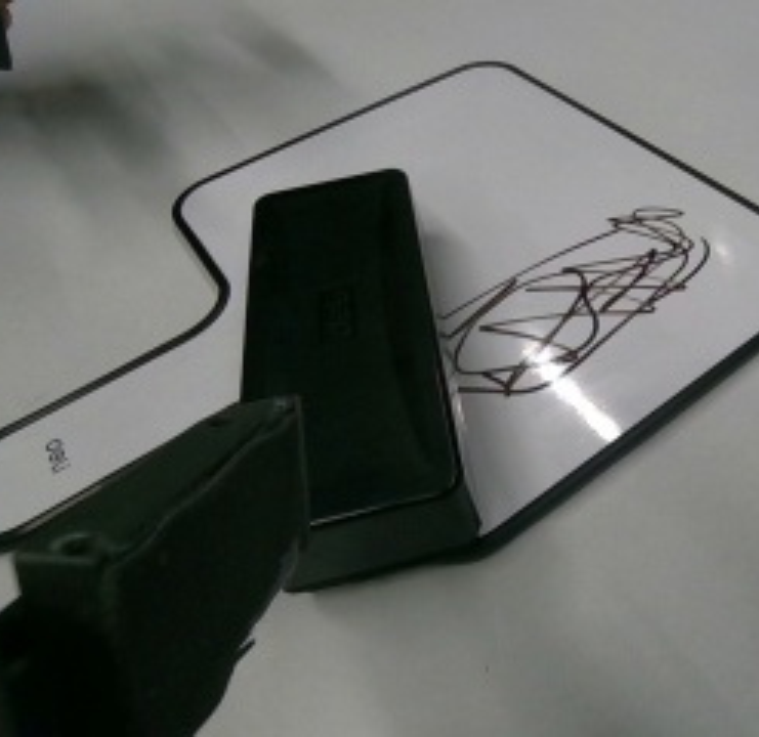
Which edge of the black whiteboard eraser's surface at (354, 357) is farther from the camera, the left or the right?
left
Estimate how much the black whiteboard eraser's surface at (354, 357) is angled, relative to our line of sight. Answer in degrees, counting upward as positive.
42
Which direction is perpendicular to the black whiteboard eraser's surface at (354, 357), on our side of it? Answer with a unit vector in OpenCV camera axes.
x=-0.26, y=-0.63, z=-0.73
